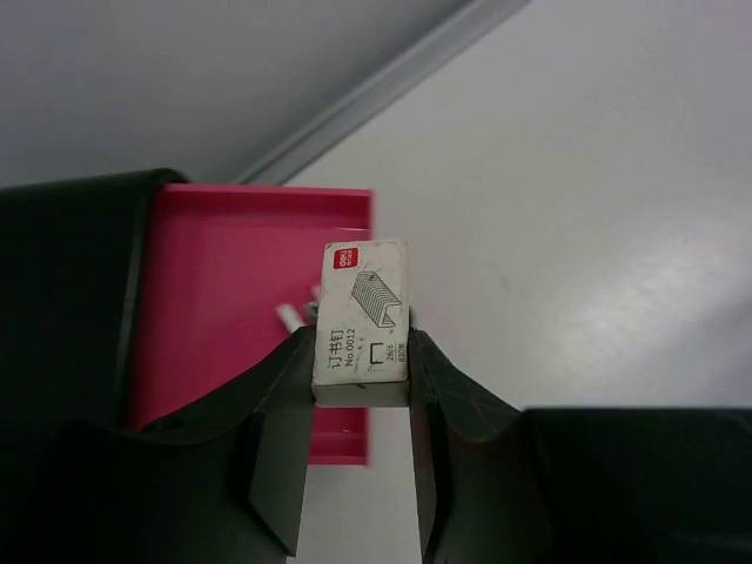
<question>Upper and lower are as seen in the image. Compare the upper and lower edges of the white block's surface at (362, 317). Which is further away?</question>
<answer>Upper</answer>
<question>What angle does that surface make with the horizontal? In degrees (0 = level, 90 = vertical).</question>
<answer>17°</answer>
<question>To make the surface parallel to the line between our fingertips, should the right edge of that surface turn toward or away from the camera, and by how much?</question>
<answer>Turn it away from the camera by 16°</answer>
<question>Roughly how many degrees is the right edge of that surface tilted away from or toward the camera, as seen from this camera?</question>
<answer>Toward by 20°</answer>
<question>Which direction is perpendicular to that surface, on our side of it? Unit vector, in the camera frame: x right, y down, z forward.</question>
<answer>(-0.28, -0.51, -0.81)</answer>
